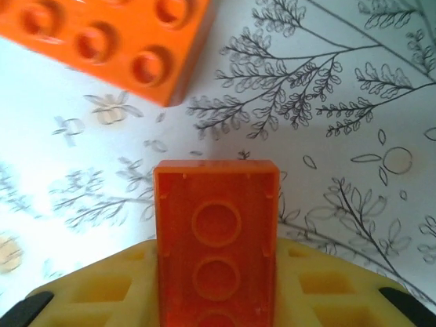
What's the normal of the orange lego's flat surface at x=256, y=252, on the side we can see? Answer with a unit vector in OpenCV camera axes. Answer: (0.01, 0.13, -0.99)
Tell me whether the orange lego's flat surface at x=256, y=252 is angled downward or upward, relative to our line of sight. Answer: Down.
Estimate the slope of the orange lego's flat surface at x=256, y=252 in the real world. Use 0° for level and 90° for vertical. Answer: 6 degrees.
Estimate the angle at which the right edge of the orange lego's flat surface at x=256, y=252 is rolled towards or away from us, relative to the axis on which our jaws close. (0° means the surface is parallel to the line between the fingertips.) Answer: 1 degree towards.
